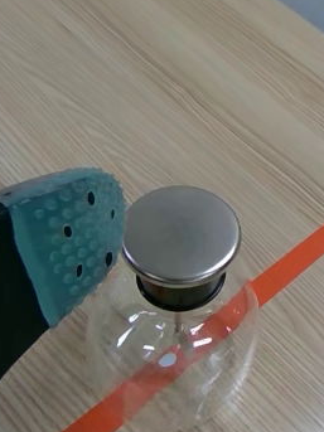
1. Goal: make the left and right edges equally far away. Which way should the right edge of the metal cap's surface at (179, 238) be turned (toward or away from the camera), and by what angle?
Turn it 2 degrees toward the camera.
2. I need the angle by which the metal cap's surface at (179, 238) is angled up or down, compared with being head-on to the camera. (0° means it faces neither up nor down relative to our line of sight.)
32 degrees up.
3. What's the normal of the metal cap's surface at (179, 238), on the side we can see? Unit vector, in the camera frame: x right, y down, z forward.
(0.01, -0.57, -0.82)
